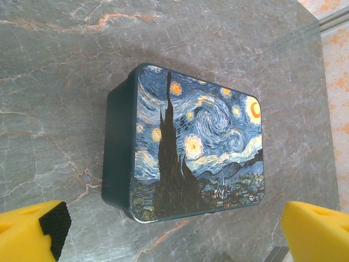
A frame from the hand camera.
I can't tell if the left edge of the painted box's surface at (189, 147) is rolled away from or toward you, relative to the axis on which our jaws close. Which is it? Toward
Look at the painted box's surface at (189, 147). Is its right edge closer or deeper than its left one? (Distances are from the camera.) Deeper
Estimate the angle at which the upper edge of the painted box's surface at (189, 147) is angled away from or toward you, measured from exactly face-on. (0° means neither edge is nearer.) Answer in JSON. {"direction": "away", "degrees": 4}
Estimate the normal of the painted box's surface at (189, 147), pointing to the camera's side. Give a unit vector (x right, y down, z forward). x=0.59, y=-0.12, z=-0.80
